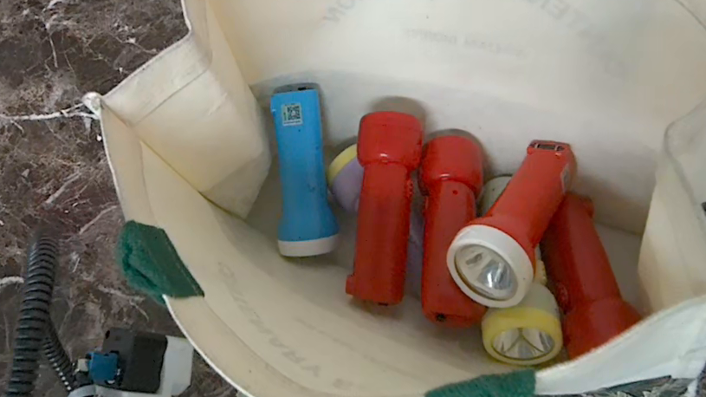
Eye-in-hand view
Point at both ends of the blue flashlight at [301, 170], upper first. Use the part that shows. [292, 86] and [311, 256]
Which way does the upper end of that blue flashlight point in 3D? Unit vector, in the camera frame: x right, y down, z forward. (-0.12, -0.99, -0.06)
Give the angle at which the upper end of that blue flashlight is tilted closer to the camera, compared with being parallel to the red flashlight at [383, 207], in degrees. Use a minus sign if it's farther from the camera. 11
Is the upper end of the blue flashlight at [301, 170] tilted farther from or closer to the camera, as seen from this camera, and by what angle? 0°.
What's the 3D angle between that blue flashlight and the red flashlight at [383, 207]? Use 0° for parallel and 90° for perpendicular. 17°.
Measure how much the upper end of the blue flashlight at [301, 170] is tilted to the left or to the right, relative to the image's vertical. To the left by 7°.
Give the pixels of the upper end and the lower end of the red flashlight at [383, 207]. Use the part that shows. [389, 111] and [377, 304]
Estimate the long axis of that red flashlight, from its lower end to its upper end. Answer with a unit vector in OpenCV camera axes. (0.08, -0.98, 0.16)
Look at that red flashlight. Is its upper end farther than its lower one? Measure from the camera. Yes.
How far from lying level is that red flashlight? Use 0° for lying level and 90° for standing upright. 10°.
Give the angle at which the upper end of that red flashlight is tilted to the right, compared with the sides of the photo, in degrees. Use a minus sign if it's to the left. 4
